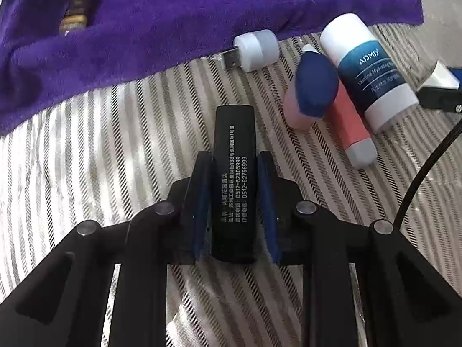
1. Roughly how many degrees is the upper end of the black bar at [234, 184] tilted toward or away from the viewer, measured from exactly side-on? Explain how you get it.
Ends: upper [238, 104]; lower [230, 263]
Axis, lower to upper (right, down, forward): (0.05, -0.96, 0.27)
Result: 15 degrees away
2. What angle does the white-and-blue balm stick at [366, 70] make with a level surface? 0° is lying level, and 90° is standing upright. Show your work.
Ends: upper [333, 20]; lower [396, 122]
Axis, lower to upper (right, down, forward): (-0.29, -0.94, 0.21)
Up: (0.09, -0.26, -0.96)
Result: 1 degree
